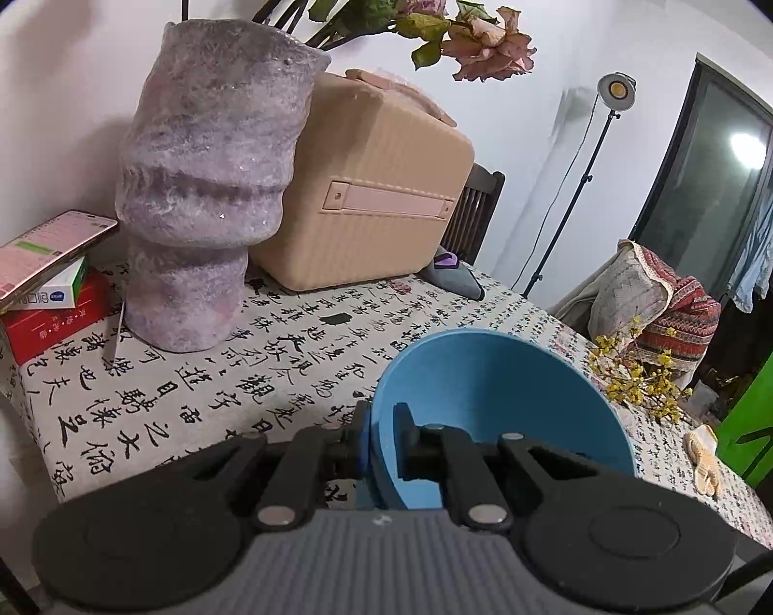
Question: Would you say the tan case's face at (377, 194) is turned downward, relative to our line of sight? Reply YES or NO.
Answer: YES

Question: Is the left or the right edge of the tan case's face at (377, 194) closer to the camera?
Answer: The left edge.

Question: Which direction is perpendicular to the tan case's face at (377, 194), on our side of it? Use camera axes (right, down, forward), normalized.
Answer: x=0.73, y=0.53, z=-0.44

